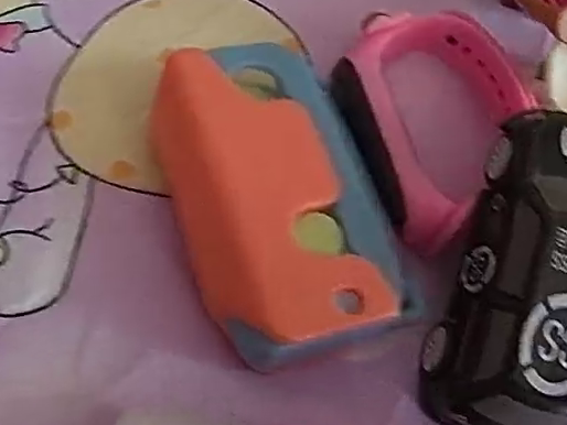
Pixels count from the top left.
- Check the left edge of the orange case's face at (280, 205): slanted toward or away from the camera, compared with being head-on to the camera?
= toward the camera
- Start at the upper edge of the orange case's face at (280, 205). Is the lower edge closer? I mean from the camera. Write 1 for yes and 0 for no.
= 1
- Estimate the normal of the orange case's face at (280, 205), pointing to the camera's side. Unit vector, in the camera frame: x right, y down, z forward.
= [0.25, -0.48, -0.84]
